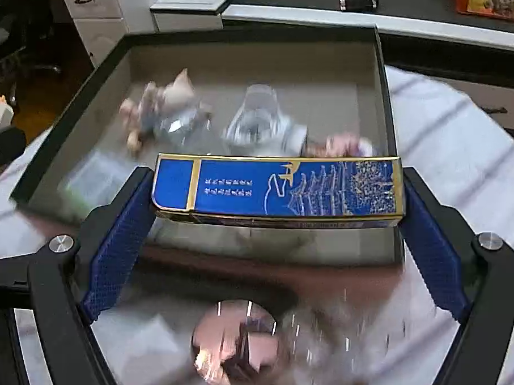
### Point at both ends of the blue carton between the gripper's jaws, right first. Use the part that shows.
column 404, row 191 and column 153, row 186

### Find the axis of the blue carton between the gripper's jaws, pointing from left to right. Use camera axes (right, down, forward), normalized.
(0.99, 0.03, -0.15)

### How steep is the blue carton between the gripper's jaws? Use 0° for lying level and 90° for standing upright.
2°

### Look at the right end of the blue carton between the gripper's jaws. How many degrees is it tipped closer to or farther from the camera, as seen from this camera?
closer by 6°

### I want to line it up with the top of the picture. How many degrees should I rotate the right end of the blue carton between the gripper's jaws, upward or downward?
turn it up by 1°

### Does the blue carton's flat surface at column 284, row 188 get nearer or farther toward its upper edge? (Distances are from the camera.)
farther

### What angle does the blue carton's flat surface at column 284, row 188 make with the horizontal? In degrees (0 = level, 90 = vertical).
18°

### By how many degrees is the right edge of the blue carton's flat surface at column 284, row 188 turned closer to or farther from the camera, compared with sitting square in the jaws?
closer by 6°

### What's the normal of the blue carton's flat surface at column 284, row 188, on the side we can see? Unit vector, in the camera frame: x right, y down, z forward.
(-0.14, -0.25, -0.96)

